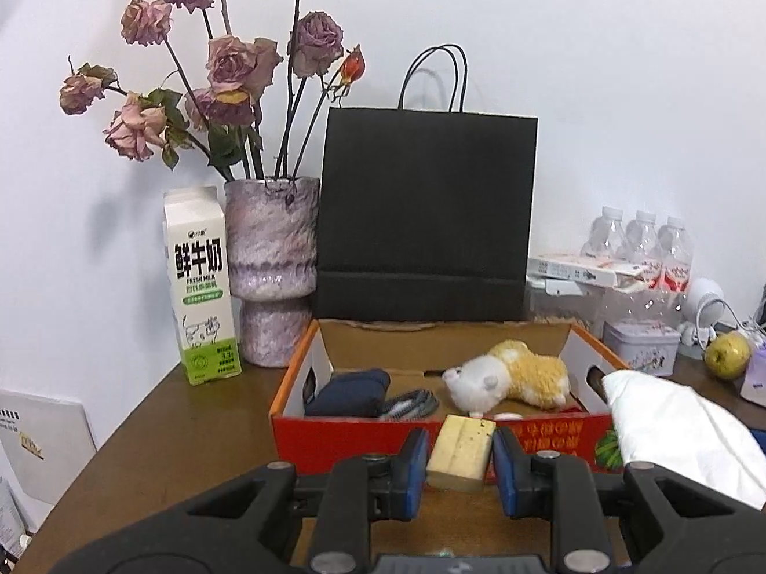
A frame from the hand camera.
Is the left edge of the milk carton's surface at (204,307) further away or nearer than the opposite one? Nearer.
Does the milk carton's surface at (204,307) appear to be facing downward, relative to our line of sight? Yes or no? Yes.
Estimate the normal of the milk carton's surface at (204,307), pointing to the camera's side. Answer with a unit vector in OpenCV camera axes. x=0.55, y=0.19, z=-0.81
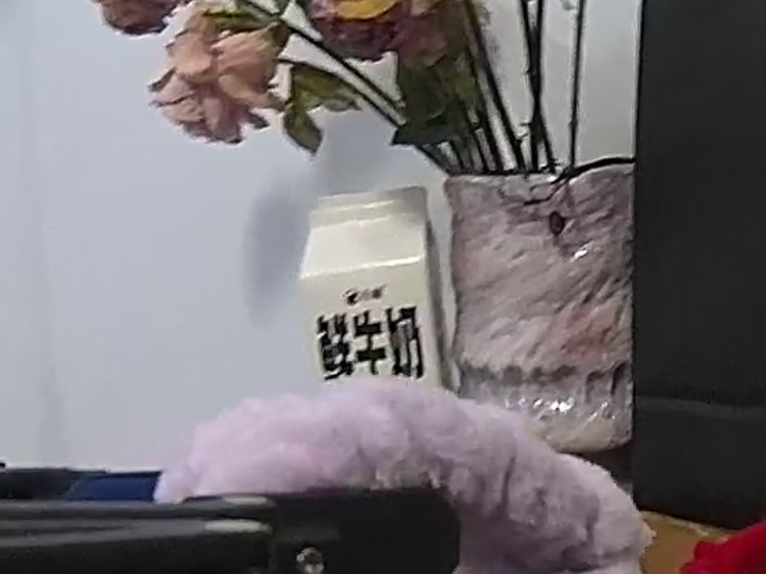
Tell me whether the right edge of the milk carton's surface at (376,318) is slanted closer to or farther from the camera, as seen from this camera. Closer to the camera.
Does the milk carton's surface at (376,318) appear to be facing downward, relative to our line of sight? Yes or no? Yes.
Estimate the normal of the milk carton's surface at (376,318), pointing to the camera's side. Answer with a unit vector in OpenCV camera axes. x=-0.17, y=0.11, z=-0.98
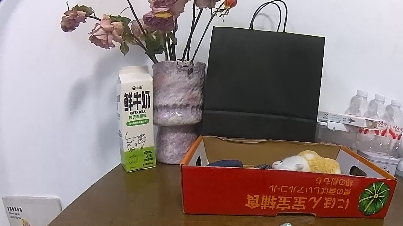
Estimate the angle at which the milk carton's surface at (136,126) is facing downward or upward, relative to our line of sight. Downward by 5°.
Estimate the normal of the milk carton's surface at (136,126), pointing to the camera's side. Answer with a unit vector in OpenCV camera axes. x=0.46, y=0.07, z=-0.89
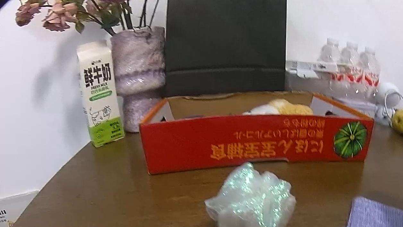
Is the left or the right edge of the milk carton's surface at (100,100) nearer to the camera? The left edge.
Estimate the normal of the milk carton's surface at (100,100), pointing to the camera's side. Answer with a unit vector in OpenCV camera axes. x=0.55, y=0.12, z=-0.82
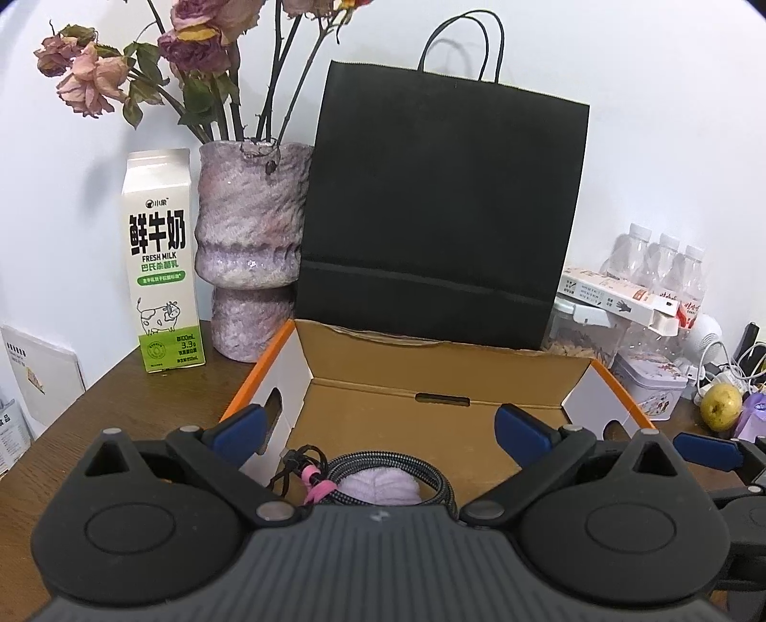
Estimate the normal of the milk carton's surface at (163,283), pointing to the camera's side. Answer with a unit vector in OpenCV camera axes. x=0.52, y=0.37, z=-0.77
